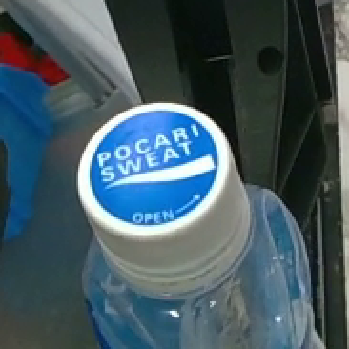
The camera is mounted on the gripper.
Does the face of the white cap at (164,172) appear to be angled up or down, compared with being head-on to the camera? up
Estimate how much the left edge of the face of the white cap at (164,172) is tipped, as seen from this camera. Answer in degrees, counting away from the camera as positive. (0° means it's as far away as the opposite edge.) 10
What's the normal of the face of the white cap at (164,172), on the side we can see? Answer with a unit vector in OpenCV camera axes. (-0.15, -0.41, -0.90)
